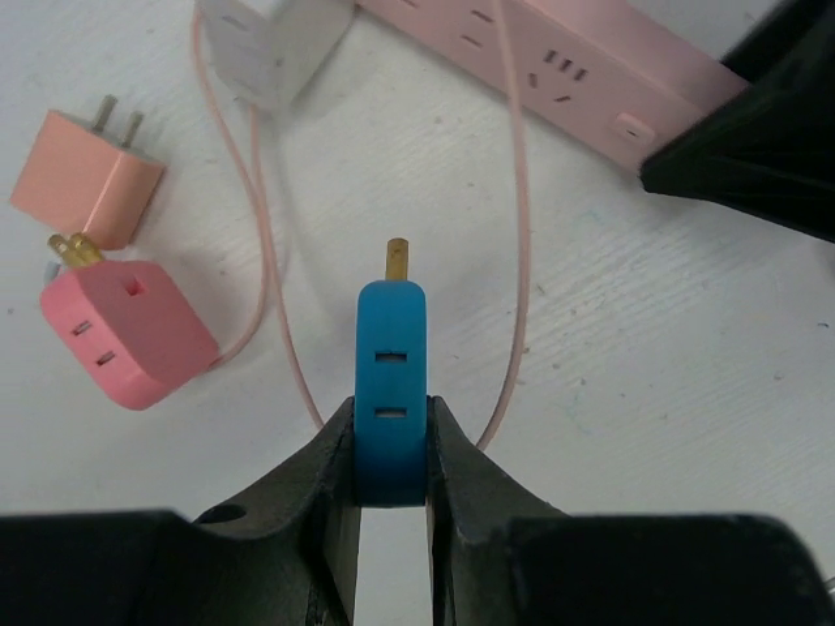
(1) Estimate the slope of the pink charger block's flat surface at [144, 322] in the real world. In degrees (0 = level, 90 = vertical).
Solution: 84 deg
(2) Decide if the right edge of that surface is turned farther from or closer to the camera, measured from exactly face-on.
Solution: farther
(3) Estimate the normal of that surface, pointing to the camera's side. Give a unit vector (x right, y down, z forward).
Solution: [0.86, -0.47, -0.19]
